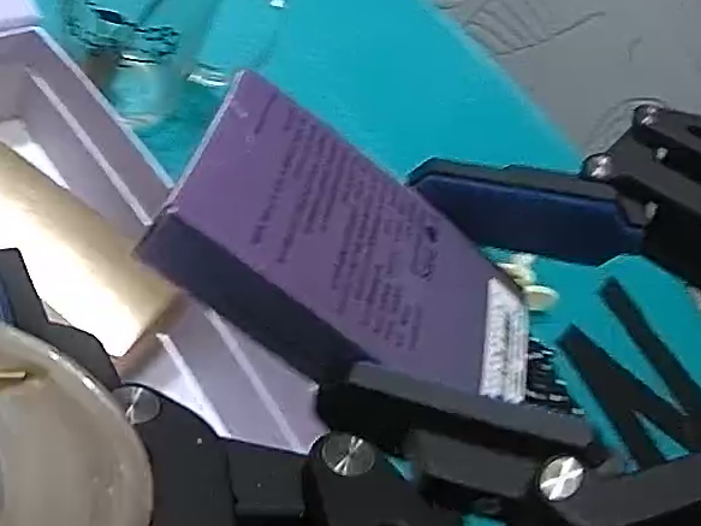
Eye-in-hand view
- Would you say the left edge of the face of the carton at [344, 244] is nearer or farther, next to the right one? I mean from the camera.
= nearer
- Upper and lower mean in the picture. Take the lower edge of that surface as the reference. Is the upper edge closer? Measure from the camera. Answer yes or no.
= no
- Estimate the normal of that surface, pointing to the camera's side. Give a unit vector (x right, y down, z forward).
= (0.62, -0.49, -0.61)
